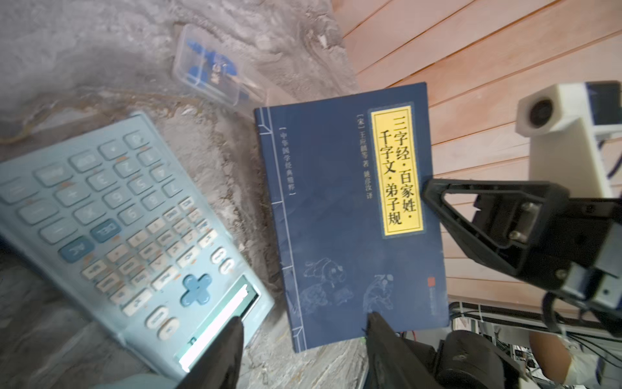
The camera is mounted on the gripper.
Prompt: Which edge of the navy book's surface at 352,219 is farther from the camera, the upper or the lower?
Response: lower

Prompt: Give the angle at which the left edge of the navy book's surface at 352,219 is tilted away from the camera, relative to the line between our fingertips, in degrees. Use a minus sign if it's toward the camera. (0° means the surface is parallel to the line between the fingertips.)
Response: -1

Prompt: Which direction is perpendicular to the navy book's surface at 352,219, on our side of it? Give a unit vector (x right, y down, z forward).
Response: x=0.06, y=0.07, z=-1.00

